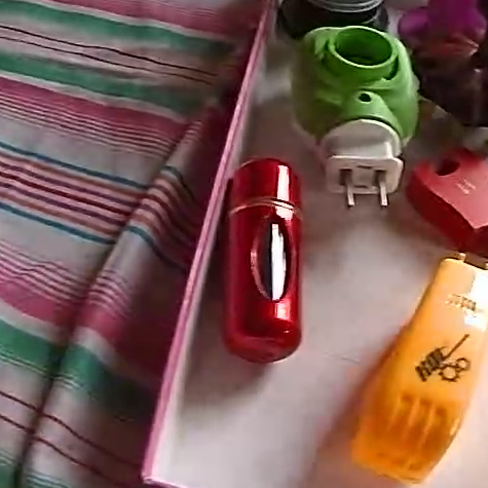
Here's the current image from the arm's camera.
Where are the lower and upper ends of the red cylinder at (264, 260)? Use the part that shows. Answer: (261, 362) and (266, 158)
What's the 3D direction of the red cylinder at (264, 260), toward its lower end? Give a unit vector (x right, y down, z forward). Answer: x=-0.04, y=0.85, z=-0.52
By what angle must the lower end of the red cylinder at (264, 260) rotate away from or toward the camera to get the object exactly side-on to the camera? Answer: Turn it away from the camera by 31°.
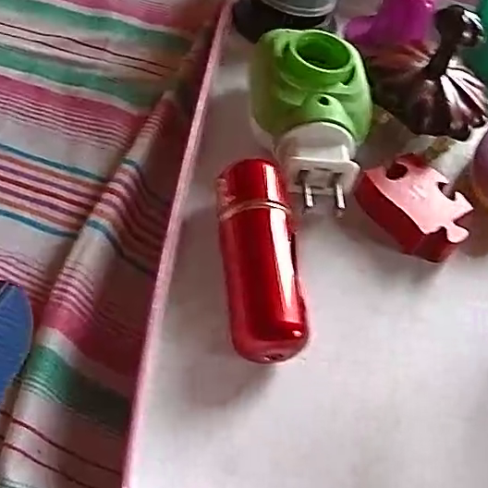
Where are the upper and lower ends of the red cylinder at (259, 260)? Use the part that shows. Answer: (249, 158) and (269, 362)
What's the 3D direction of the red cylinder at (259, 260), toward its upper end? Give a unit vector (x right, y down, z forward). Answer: x=-0.07, y=-0.87, z=0.49
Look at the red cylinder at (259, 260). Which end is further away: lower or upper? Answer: Upper.
